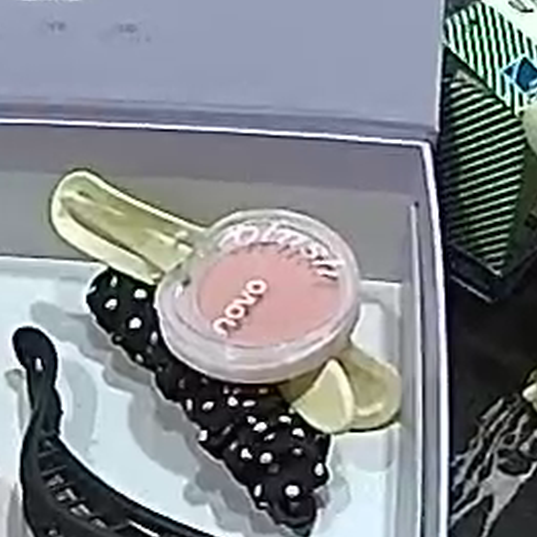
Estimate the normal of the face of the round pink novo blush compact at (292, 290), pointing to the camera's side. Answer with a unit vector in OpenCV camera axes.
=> (-0.06, -0.67, -0.74)
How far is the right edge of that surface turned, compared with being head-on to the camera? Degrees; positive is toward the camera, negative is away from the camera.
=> 3
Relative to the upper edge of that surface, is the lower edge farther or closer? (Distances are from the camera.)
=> Closer
